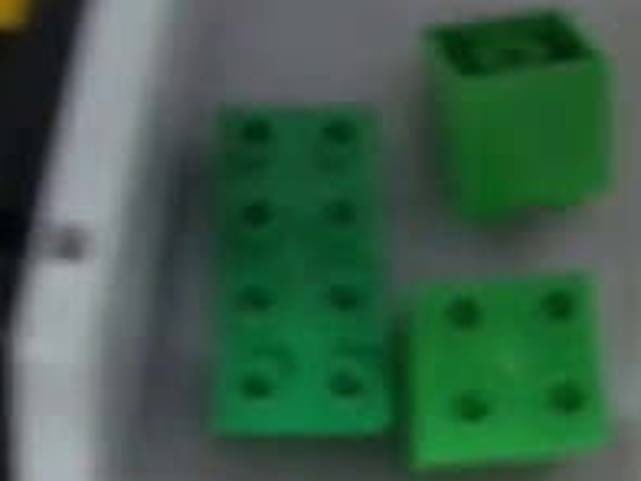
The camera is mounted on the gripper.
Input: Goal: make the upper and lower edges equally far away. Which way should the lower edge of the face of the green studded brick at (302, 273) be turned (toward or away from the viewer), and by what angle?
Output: Turn it away from the viewer by 12°.
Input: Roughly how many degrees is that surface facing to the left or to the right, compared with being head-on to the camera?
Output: Right by 1°.
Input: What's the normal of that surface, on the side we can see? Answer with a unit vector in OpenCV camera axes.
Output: [0.03, -0.23, -0.97]
